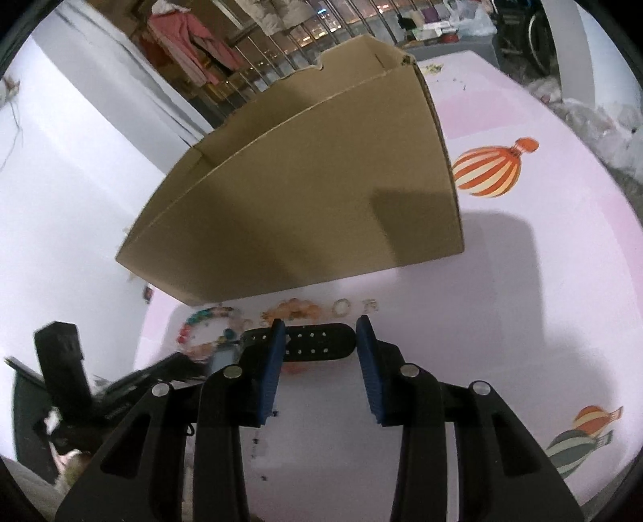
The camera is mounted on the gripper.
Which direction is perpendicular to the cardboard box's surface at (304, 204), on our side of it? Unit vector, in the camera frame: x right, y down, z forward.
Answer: x=-0.10, y=0.83, z=-0.55
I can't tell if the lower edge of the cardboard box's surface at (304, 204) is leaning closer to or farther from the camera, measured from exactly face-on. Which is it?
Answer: farther
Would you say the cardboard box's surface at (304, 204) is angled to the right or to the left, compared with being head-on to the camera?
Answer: left
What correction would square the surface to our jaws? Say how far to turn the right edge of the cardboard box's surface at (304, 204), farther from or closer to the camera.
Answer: turn it 6° farther from the camera
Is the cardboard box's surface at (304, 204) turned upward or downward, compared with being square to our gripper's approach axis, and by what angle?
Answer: 43° down
